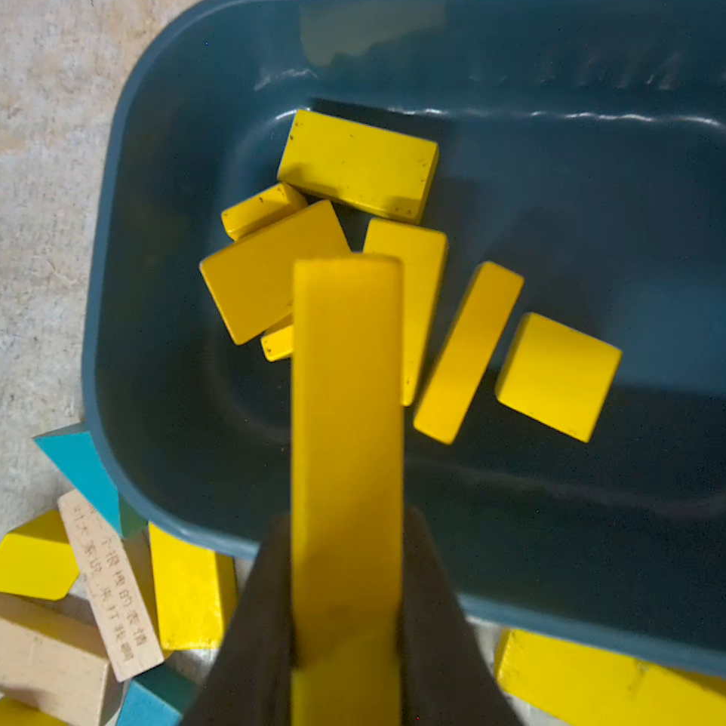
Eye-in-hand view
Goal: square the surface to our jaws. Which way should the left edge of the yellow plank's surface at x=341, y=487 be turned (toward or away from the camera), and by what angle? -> Turn it 8° away from the camera
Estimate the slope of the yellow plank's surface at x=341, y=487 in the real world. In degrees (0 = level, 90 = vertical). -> 21°
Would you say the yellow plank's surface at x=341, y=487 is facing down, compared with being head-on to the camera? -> Yes
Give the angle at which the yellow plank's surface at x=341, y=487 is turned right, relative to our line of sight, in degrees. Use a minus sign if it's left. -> 8
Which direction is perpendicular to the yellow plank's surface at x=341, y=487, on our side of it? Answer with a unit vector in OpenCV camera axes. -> x=0.17, y=0.09, z=-0.98
